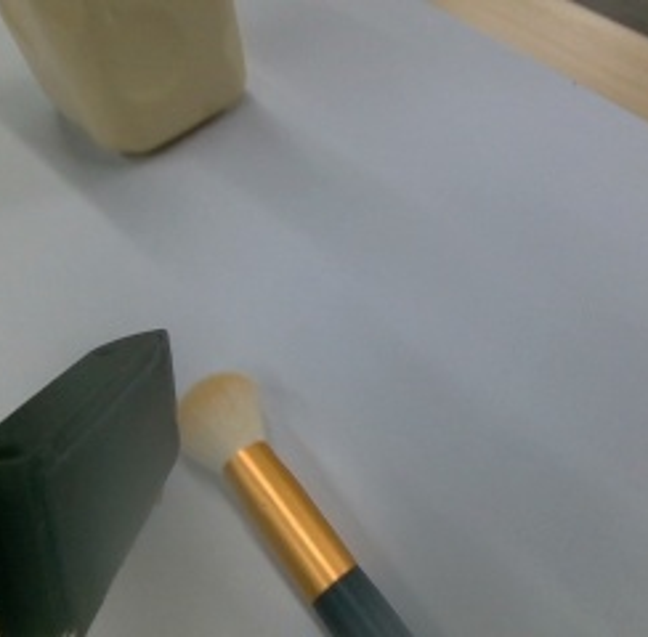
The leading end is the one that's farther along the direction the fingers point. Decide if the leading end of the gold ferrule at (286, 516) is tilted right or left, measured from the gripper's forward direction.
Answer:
left
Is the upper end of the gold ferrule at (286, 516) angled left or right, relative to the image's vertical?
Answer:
left
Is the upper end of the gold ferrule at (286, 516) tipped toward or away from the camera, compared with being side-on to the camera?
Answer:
away
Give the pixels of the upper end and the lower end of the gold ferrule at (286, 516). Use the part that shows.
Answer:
(240, 451) and (334, 583)
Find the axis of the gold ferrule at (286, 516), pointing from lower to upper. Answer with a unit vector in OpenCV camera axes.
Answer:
x=-0.60, y=-0.70, z=0.39
